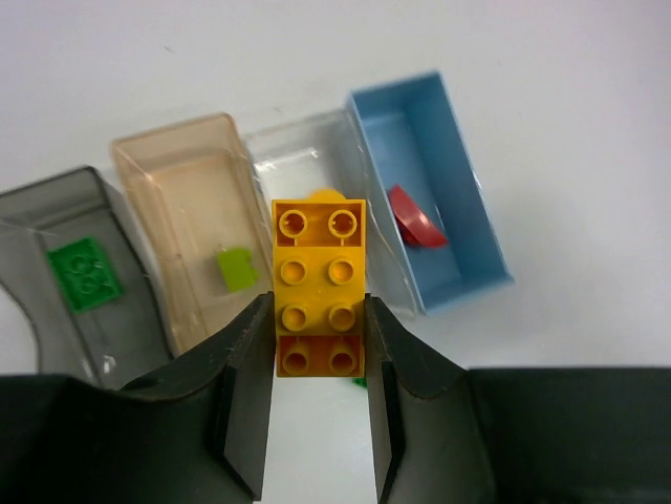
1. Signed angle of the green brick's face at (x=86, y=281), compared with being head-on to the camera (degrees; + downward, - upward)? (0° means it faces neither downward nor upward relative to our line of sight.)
-2
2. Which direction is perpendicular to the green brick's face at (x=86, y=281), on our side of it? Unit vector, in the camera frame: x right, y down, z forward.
(0.25, -0.10, -0.96)
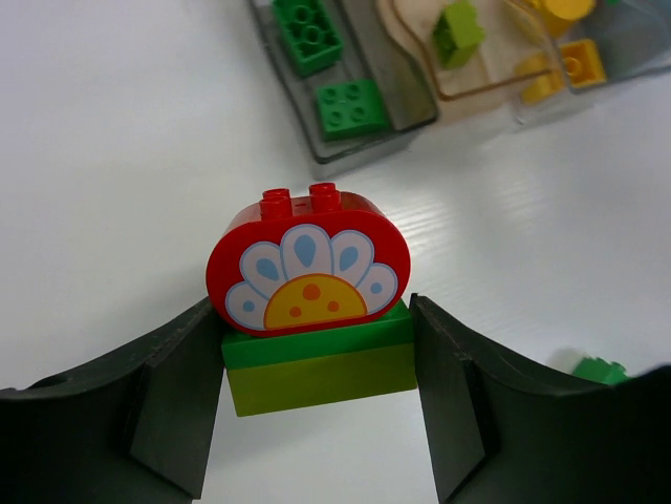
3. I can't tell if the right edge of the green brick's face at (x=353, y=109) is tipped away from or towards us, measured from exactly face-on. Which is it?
Away.
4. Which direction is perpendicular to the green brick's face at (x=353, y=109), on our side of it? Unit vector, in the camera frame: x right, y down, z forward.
(0.11, -0.09, -0.99)
